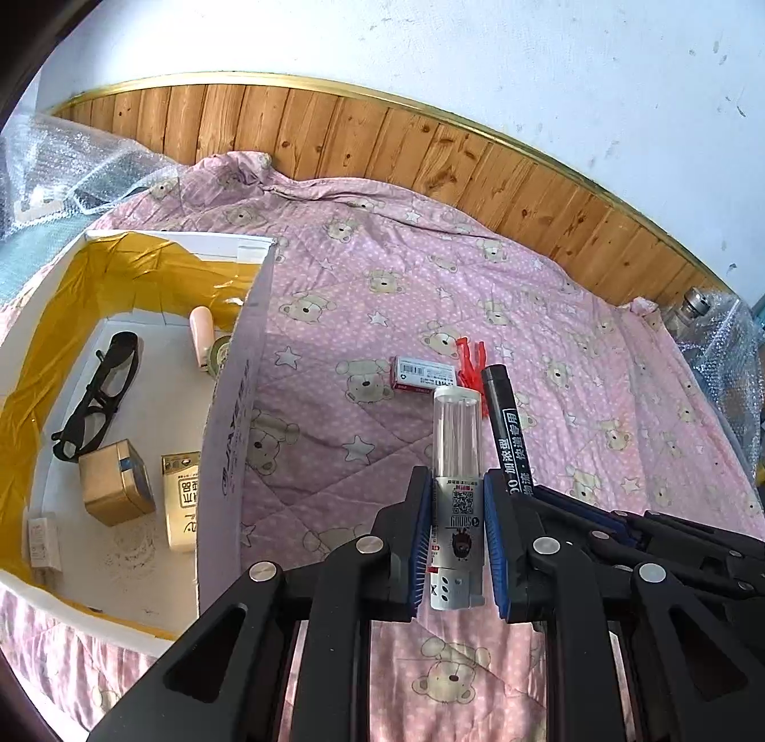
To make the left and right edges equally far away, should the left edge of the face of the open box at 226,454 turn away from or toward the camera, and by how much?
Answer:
Turn it away from the camera by 77°
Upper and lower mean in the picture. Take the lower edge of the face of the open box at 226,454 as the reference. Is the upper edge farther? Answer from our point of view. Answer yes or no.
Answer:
No
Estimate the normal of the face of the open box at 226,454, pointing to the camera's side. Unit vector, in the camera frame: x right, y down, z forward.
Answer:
x=0.97, y=0.11, z=0.21
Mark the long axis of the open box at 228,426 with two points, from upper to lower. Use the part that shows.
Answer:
277,244 and 222,614
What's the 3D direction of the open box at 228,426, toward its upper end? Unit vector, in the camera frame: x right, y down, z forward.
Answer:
x=-0.02, y=-0.83, z=0.55
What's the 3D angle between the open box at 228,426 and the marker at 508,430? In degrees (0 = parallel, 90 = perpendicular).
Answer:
10°
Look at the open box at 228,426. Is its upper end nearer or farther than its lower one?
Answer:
Farther
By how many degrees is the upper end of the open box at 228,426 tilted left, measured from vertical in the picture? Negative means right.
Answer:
-8
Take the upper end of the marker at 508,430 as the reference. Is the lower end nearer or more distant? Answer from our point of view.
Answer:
Nearer
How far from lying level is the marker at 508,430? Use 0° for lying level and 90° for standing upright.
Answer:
15°
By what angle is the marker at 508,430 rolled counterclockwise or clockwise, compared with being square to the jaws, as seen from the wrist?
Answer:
Counterclockwise by 12°
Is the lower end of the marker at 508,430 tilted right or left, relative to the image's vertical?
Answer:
Right
